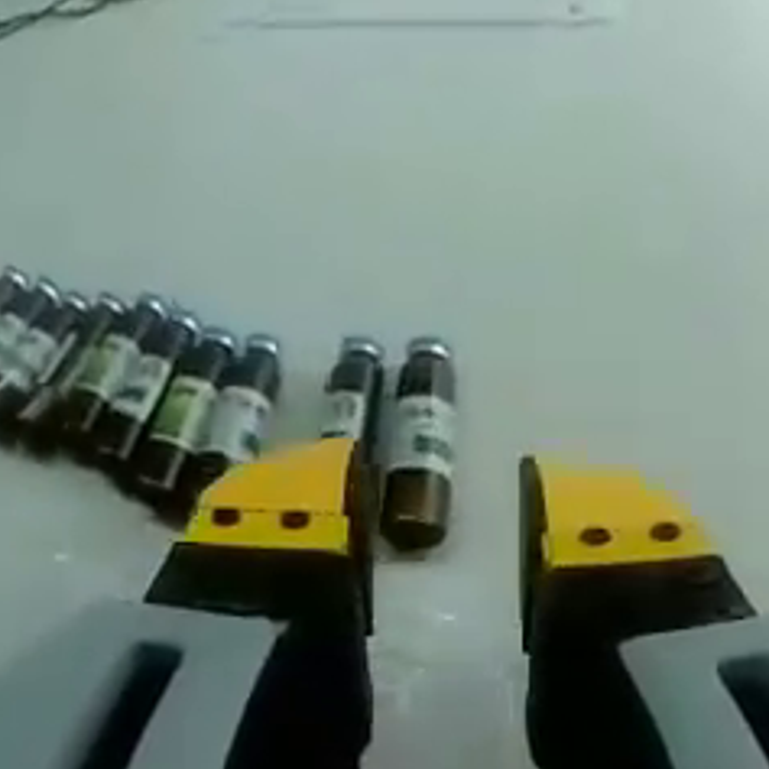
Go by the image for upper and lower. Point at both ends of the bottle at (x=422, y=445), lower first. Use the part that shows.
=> (x=412, y=551) and (x=432, y=339)
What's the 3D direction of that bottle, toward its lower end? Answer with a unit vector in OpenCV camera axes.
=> x=-0.13, y=0.81, z=-0.58
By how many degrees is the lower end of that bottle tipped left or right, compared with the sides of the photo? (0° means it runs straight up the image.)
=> 6 deg left.
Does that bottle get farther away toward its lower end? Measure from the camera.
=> Nope.
